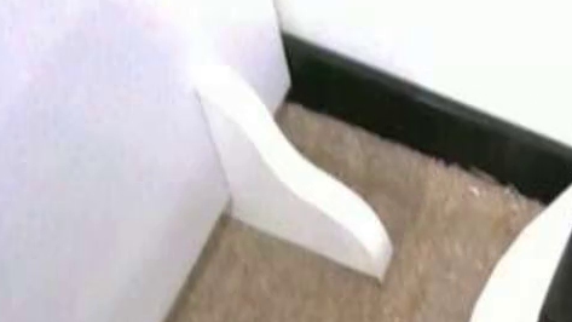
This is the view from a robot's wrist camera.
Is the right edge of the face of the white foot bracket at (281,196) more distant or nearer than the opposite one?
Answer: nearer
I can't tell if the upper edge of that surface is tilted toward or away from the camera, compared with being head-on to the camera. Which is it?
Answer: toward the camera
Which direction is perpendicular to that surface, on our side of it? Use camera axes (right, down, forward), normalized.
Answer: x=-0.48, y=0.62, z=-0.62
